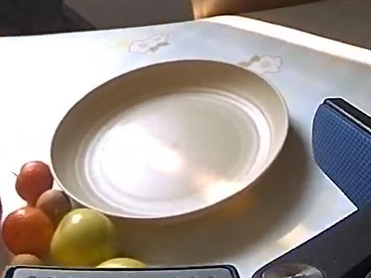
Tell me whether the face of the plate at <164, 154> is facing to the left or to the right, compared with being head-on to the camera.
To the left

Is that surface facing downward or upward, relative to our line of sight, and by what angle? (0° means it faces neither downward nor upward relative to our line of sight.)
Upward by 46°

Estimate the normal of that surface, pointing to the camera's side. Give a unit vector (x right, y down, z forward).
(-0.17, -0.73, -0.66)

